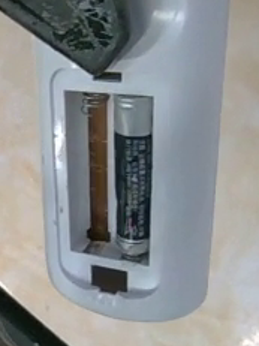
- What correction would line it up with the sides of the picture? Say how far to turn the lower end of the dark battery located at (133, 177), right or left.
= 0 deg.
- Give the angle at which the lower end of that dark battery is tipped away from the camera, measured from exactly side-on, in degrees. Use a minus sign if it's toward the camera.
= 28
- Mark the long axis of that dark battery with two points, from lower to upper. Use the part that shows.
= (133, 258) and (133, 95)
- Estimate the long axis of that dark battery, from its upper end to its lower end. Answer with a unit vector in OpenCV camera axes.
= (0.01, 0.89, 0.46)
